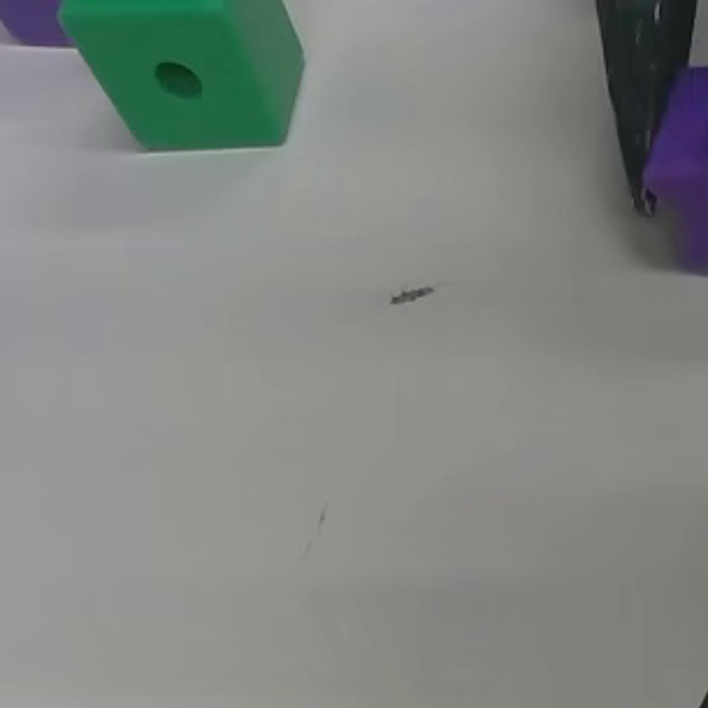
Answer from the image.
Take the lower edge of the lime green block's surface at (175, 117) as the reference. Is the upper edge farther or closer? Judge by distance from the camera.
Closer

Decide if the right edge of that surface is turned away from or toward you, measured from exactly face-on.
Toward me

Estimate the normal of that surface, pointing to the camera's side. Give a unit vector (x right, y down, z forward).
[-0.14, 0.74, -0.66]

